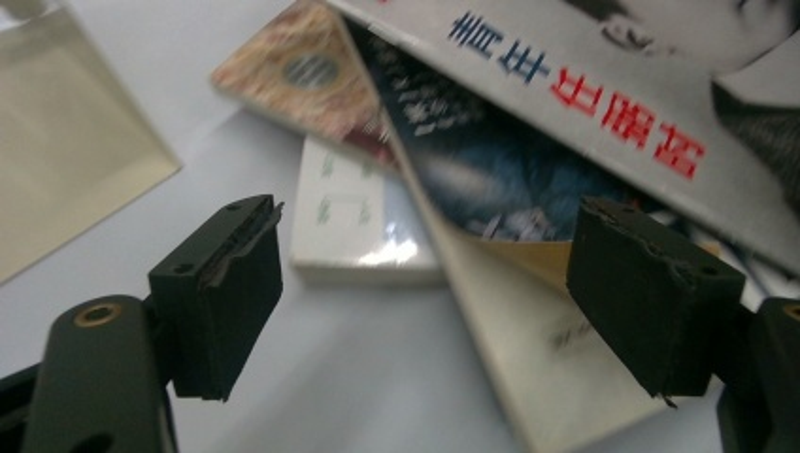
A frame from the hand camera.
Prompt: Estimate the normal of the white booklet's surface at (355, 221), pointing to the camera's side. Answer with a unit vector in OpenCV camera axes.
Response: (0.08, -0.49, -0.87)

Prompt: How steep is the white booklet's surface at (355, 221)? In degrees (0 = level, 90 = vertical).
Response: 1°

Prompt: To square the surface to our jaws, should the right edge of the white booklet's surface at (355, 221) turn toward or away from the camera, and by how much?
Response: Turn it 4° toward the camera

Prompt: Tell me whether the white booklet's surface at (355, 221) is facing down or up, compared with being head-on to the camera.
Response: Up

